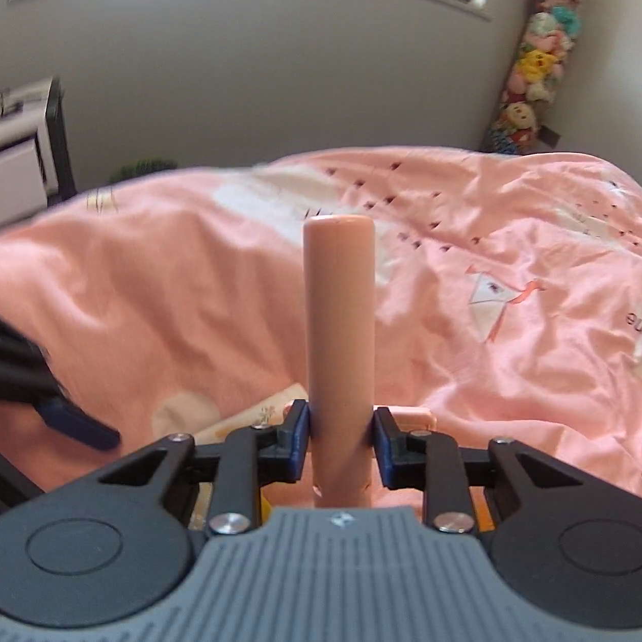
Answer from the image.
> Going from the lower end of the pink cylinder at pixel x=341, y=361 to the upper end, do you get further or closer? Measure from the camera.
closer
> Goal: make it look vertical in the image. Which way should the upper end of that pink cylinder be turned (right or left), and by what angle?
0 degrees
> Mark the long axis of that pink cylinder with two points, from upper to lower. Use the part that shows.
x=340, y=215 and x=342, y=507
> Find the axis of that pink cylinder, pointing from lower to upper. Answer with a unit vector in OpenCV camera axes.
x=-0.02, y=-0.98, z=-0.20
